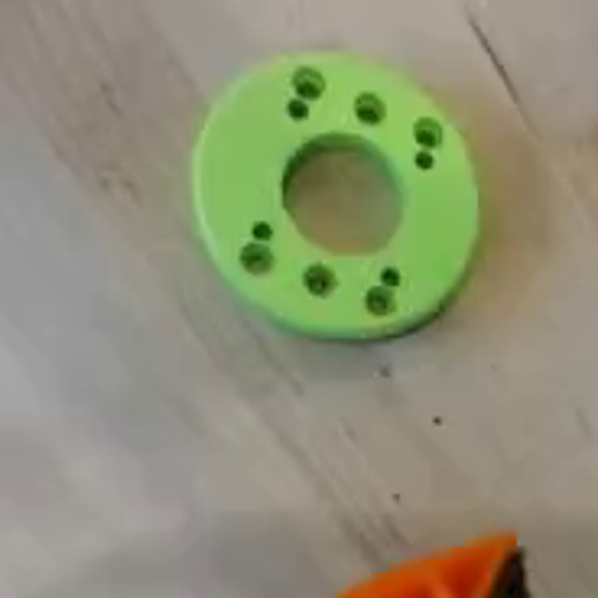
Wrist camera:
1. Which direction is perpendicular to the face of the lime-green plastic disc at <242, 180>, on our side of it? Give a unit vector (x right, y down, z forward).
x=0.06, y=-0.14, z=-0.99
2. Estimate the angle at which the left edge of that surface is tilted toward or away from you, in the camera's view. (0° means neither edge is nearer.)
Toward by 2°.
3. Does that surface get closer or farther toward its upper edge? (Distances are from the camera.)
Farther.
